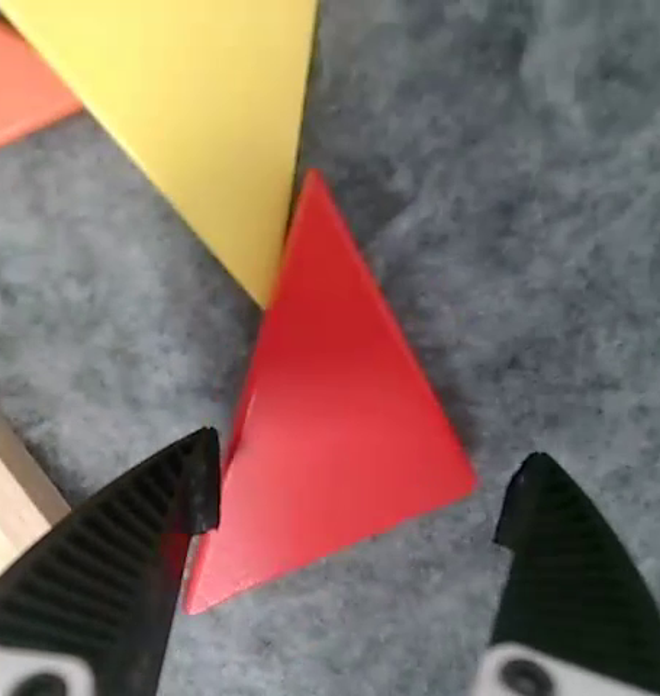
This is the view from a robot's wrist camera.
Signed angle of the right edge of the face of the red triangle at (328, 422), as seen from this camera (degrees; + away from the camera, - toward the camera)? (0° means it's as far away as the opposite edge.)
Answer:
4
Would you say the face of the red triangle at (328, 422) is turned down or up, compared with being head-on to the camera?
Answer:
Down
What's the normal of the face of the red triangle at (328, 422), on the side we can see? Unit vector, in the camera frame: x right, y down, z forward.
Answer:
(0.07, 0.37, -0.93)
